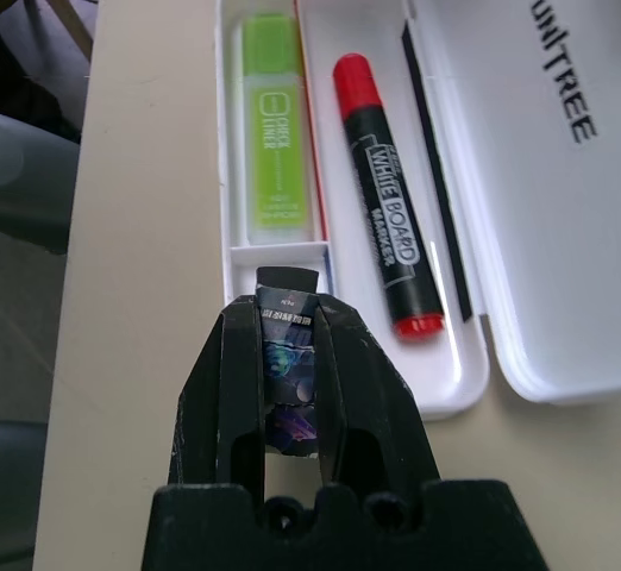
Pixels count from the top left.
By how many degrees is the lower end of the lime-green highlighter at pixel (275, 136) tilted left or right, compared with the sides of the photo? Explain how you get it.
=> Ends: lower (278, 243); upper (271, 14)
Result: right by 2 deg
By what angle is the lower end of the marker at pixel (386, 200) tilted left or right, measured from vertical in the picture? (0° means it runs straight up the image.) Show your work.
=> Ends: lower (421, 340); upper (348, 54)
Result: right by 14 deg
